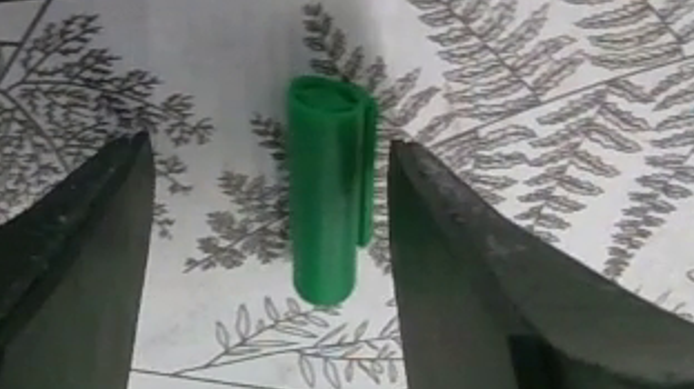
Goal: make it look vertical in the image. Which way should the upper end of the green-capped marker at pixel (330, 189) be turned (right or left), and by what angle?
Turn it left by 4 degrees
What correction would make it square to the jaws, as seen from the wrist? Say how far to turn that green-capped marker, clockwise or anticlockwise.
Turn it anticlockwise by 2 degrees
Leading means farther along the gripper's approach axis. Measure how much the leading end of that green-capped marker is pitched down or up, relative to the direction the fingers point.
Up by 70 degrees
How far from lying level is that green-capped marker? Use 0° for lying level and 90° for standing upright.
2 degrees
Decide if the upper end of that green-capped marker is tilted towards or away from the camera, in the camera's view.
Towards the camera
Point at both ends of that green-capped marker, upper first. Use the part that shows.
(338, 77) and (322, 305)
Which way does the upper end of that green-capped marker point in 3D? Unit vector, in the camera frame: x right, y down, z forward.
(0.07, -0.78, -0.62)
